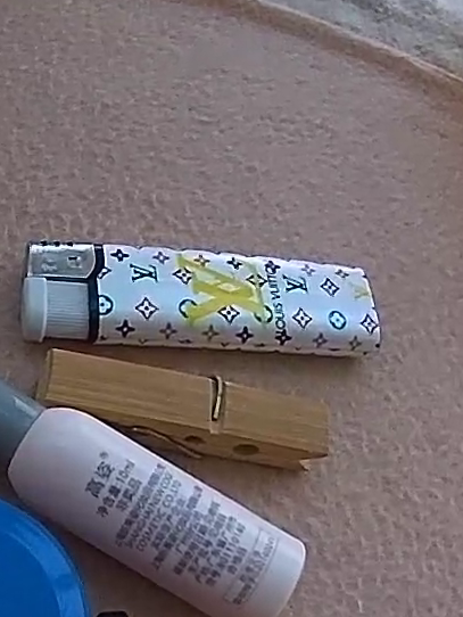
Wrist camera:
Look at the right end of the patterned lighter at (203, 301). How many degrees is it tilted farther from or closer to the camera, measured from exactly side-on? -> 19° farther
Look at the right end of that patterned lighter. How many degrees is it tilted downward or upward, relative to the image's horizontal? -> 4° down
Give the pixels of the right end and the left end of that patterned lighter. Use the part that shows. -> (383, 319) and (20, 291)
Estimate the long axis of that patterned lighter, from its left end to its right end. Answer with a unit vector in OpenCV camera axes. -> x=0.94, y=0.06, z=0.34
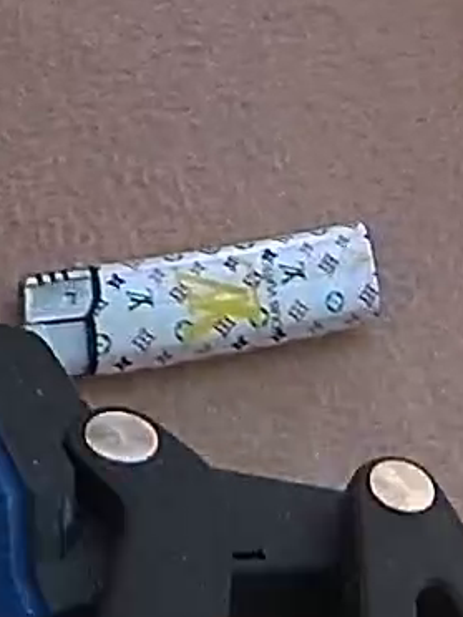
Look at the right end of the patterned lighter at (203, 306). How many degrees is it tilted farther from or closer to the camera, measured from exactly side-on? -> 18° farther
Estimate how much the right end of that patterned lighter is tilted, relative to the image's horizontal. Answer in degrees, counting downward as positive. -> -9
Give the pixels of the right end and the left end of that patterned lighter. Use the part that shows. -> (381, 273) and (21, 330)
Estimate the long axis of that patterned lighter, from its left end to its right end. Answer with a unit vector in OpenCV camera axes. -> x=0.94, y=-0.11, z=0.32
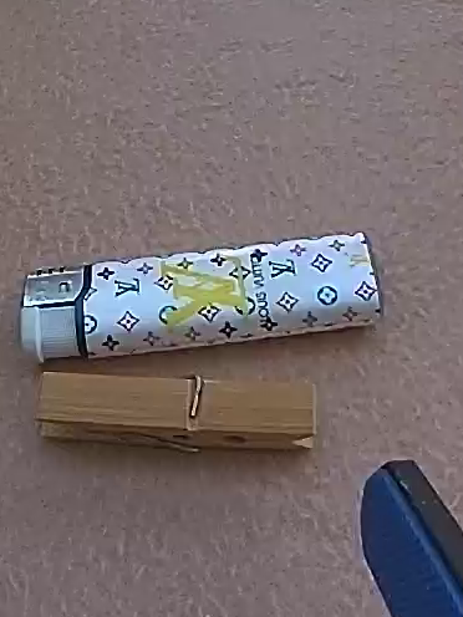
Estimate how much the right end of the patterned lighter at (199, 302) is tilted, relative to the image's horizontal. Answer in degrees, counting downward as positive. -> -9
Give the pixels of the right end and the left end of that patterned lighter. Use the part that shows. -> (379, 274) and (19, 328)
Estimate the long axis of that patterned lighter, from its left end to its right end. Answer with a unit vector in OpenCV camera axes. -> x=0.99, y=-0.15, z=0.03
